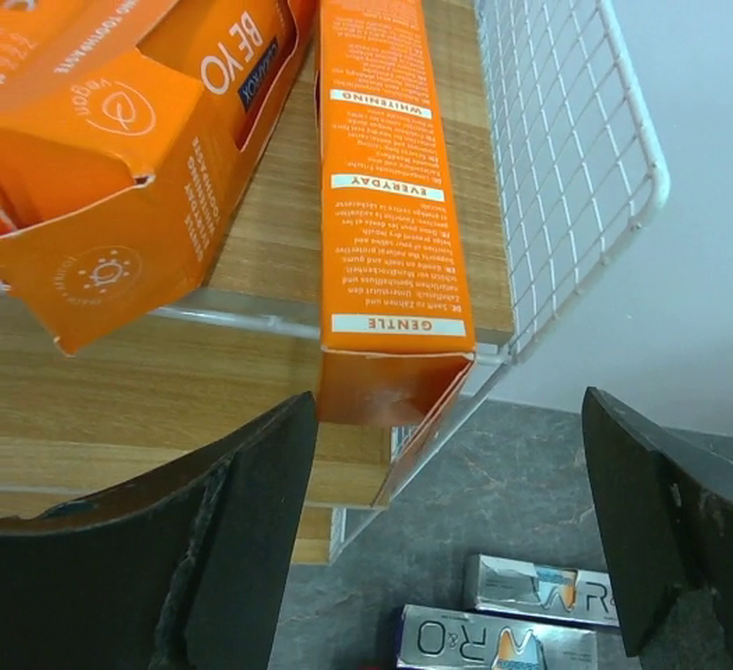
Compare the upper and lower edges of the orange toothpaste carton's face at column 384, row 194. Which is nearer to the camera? The lower edge.
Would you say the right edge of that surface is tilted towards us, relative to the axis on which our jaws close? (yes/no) No.
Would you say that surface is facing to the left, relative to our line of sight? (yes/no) No.
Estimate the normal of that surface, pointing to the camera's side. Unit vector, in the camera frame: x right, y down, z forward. (0.19, -0.49, -0.85)
